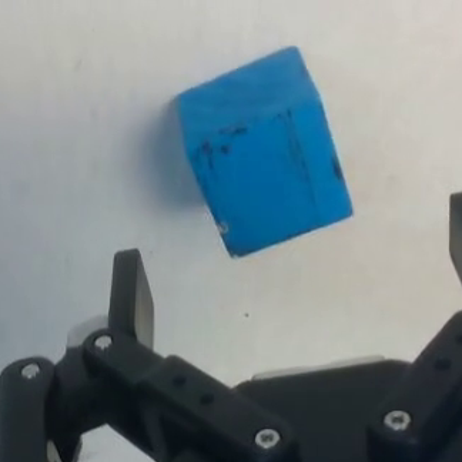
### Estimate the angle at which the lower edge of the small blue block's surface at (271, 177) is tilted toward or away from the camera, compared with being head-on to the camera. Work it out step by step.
Normal (right, down, forward): (0.10, 0.51, -0.86)
Result: 28 degrees away

